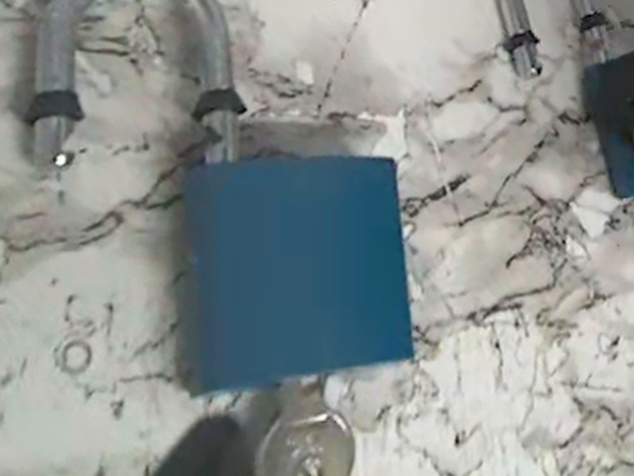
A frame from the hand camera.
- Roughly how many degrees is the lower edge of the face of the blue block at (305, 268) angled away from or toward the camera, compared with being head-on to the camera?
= toward the camera by 10 degrees
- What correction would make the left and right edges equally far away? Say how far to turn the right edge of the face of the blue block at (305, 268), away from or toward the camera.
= turn it toward the camera by 28 degrees
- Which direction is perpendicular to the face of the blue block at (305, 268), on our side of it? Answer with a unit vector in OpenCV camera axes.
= x=0.46, y=-0.17, z=-0.87
